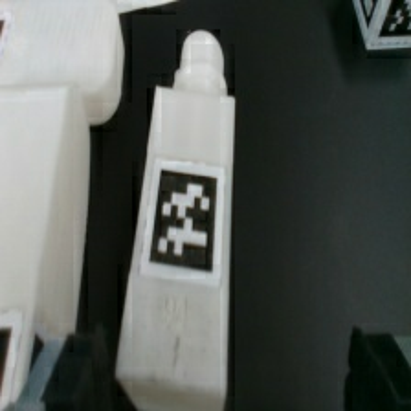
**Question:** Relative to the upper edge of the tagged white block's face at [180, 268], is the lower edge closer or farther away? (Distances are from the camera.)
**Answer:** closer

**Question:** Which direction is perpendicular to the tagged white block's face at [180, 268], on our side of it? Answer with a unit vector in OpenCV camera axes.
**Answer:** (0.00, -0.53, -0.85)

